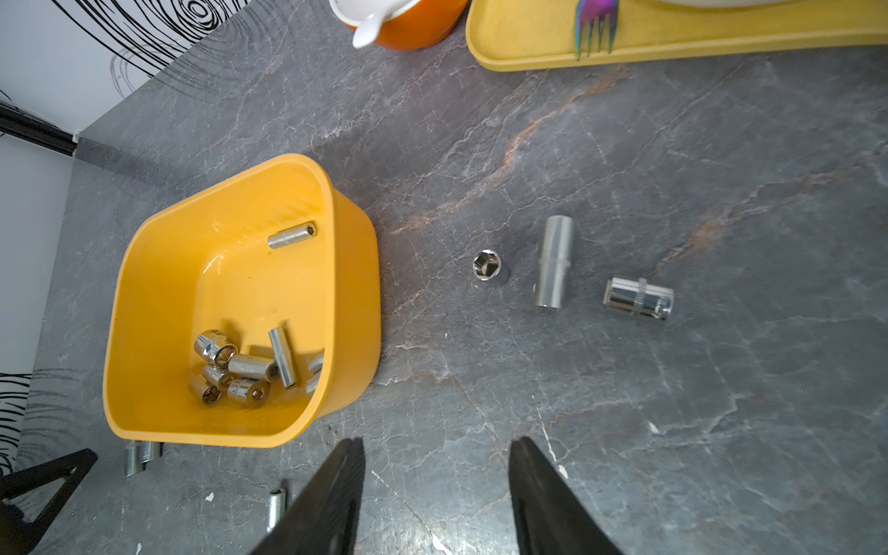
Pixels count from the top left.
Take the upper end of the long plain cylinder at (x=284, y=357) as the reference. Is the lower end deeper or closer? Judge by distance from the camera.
Closer.

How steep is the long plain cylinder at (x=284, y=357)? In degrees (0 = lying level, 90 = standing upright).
1°.

